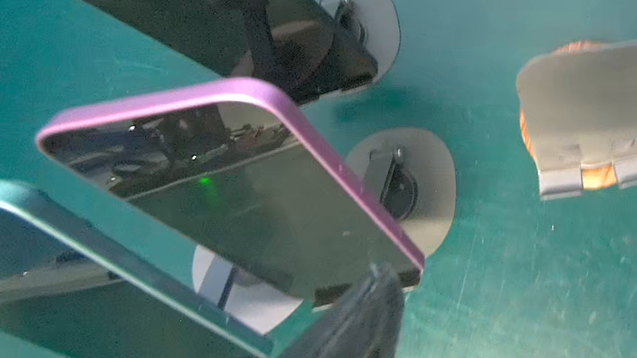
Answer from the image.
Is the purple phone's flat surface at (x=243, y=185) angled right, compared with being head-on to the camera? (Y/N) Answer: N
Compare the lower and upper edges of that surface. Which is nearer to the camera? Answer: upper
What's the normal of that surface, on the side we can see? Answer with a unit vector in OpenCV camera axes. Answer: (-0.21, 0.83, -0.51)
